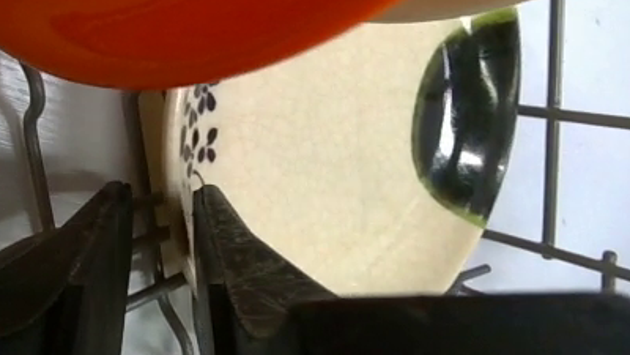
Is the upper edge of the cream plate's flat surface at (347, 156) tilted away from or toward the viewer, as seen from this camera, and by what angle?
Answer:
toward by 14°
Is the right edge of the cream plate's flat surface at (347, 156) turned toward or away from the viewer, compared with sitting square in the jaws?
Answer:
away
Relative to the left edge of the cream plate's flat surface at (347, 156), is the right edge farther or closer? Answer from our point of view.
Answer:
farther
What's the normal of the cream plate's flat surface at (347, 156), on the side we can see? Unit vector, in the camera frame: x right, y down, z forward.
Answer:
(0.67, 0.19, -0.72)
